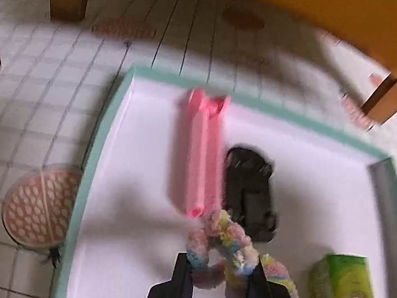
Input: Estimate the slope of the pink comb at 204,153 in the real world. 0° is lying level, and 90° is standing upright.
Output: 0°.
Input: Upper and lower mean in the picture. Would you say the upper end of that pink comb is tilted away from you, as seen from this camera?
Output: Yes.
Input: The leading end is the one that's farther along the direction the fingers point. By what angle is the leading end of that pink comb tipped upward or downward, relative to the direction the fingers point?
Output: Up by 49°.
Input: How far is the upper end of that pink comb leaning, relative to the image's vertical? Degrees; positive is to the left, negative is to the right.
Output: -1
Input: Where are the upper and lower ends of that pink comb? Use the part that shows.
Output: 205,88 and 204,217
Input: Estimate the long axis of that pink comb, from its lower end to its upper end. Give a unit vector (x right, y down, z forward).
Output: (0.02, -0.82, 0.57)
